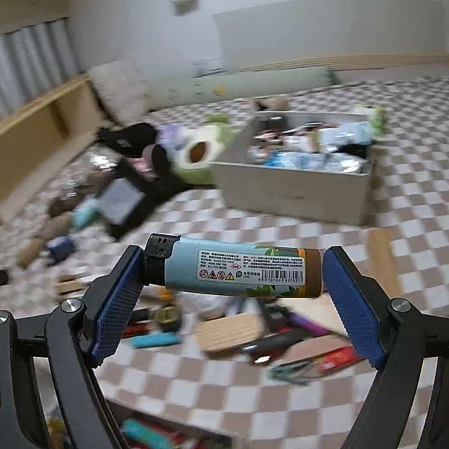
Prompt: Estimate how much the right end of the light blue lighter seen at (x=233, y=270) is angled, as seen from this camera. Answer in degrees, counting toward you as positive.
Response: -8

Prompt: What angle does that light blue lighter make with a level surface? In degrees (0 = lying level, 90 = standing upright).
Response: 22 degrees

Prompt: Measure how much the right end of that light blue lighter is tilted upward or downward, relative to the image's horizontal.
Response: Downward by 5 degrees

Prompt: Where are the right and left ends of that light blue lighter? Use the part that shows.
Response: (x=324, y=275) and (x=143, y=257)

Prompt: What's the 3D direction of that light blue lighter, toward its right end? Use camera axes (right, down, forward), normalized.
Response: x=0.99, y=0.12, z=0.07

